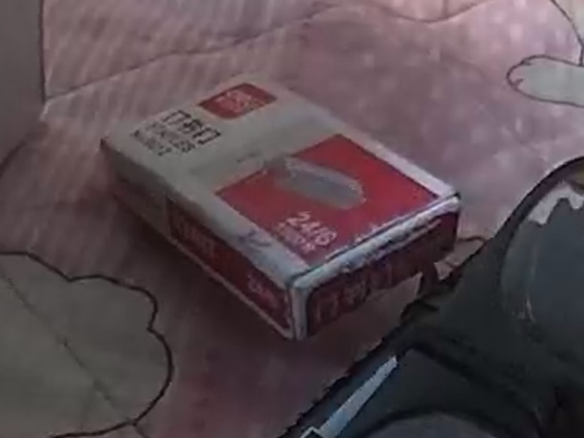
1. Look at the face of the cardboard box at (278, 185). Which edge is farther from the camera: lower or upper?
Upper.
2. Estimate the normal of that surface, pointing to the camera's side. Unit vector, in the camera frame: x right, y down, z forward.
[-0.07, -0.80, -0.59]
